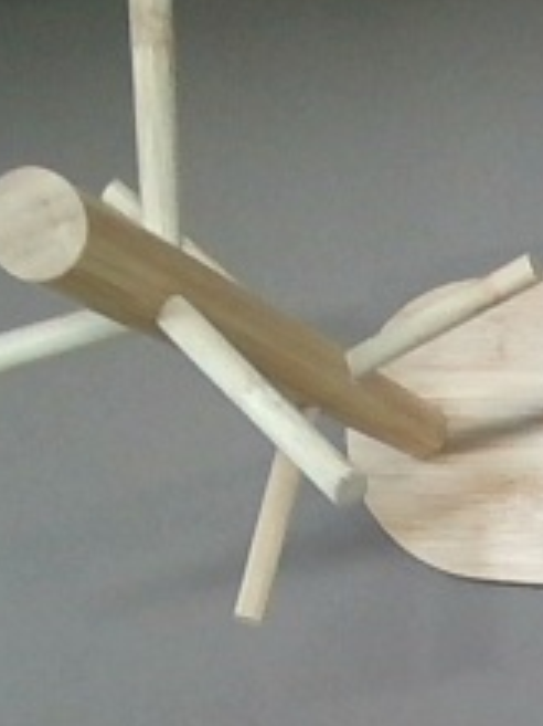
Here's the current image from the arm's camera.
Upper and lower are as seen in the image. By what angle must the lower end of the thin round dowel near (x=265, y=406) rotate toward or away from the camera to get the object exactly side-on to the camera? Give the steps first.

Ends: lower (x=357, y=500); upper (x=165, y=304)
Axis, upper to lower (right, down, forward): (0.53, 0.53, -0.67)
Result: turn it 41° away from the camera

